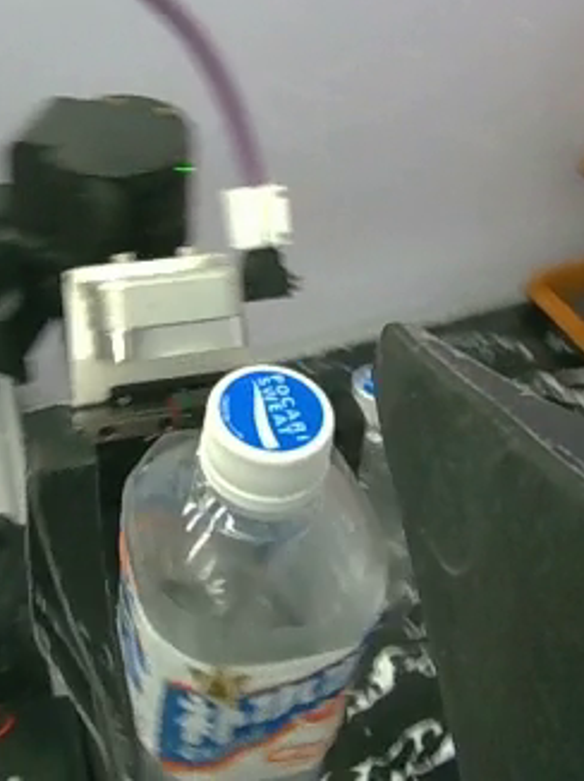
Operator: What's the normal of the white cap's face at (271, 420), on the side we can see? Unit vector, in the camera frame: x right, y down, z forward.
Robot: x=0.13, y=-0.64, z=-0.76
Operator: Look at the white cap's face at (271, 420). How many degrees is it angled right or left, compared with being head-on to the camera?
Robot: Right by 8 degrees
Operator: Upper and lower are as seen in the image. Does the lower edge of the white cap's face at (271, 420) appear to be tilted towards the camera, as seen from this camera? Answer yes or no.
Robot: Yes
